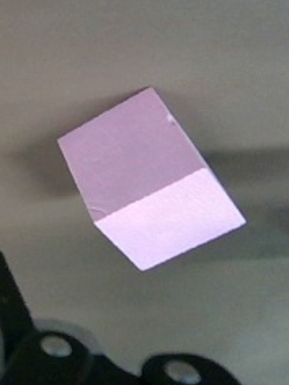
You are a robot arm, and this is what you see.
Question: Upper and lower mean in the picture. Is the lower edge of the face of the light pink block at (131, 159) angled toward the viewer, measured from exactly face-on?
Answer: Yes

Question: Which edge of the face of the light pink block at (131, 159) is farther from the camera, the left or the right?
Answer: The left edge

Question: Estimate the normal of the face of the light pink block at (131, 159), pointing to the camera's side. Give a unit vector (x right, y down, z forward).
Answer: [-0.35, -0.46, -0.82]

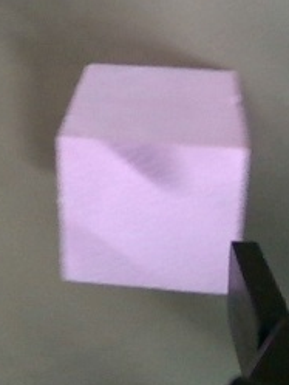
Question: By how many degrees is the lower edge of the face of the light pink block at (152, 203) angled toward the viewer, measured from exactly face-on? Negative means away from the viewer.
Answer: -36

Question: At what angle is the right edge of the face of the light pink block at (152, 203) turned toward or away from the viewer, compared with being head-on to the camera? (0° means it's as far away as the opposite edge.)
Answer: 4° toward the viewer

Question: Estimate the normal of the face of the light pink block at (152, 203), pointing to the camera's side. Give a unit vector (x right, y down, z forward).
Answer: [-0.07, 0.57, -0.82]

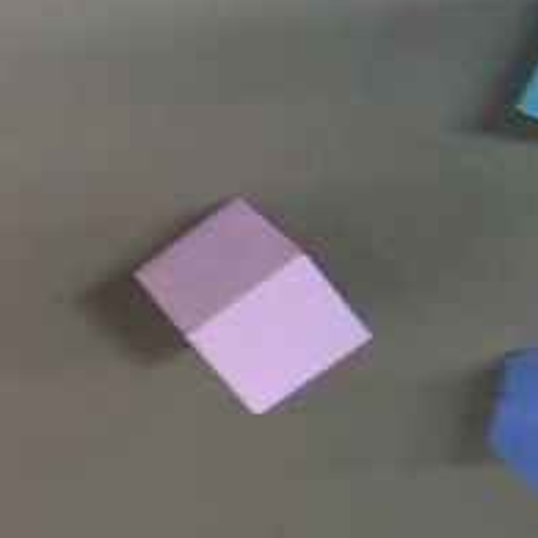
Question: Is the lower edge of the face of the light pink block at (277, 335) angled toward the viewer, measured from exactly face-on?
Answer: No

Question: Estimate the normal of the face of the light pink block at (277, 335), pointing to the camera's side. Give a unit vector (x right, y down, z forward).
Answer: [0.44, 0.44, -0.78]

